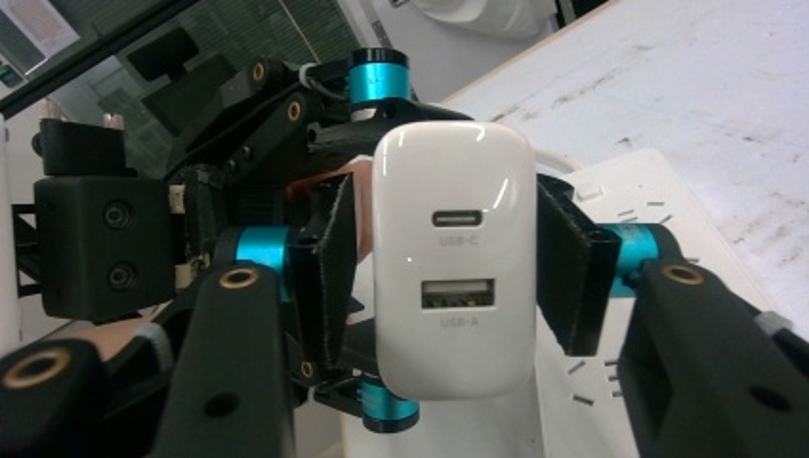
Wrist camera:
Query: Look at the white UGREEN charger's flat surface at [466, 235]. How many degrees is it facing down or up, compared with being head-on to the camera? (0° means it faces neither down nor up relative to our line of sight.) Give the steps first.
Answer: Normal (right, down, forward): (0.16, 0.04, -0.99)
Result: 3 degrees down
